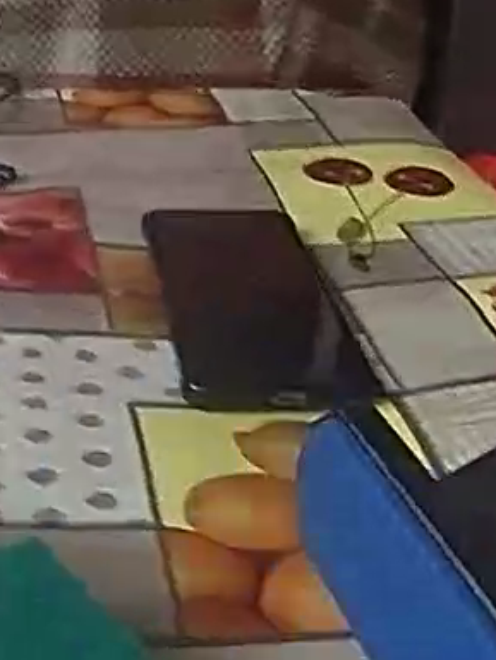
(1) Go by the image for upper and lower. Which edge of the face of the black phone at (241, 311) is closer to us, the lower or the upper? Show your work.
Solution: Normal (right, down, forward): (0.11, -0.87, -0.48)
Result: the lower edge
